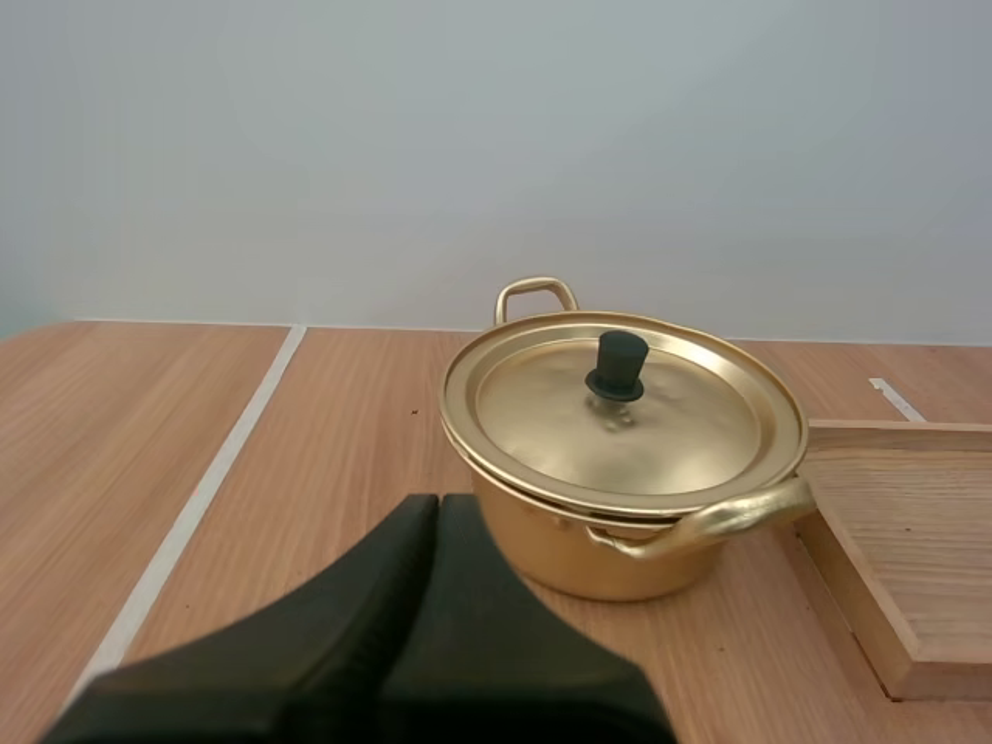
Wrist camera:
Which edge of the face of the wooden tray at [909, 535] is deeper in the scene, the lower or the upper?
The upper edge.
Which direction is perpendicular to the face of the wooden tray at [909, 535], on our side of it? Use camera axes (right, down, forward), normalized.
[0.03, -0.86, -0.52]
